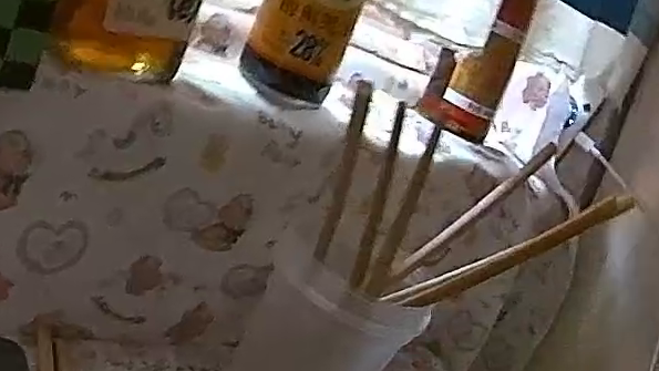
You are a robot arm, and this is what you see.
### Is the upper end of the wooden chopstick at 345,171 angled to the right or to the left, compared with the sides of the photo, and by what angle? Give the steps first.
Ends: upper 366,80; lower 318,261
Result: To the right by 15°.

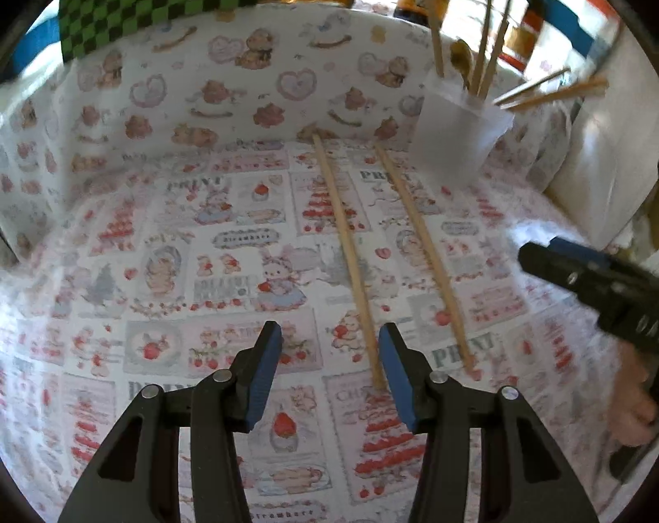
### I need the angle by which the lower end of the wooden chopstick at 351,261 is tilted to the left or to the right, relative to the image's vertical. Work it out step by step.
Ends: lower 382,390; upper 316,133
Result: To the right by 14°.

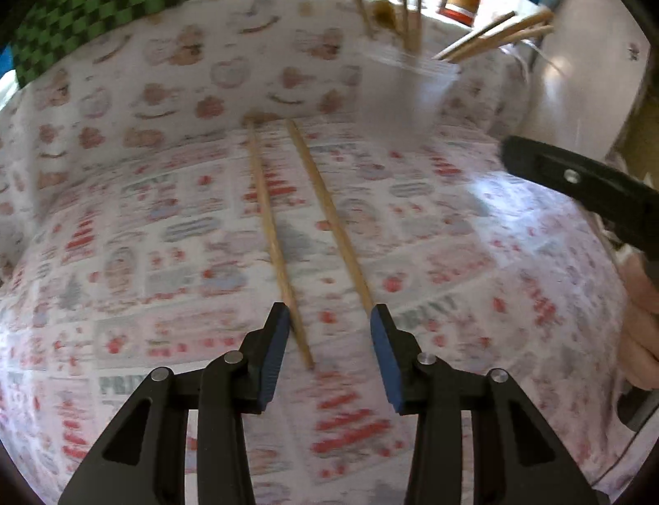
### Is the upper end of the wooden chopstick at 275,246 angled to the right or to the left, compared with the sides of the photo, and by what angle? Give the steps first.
Ends: upper 248,122; lower 310,369
Result: To the left by 14°.

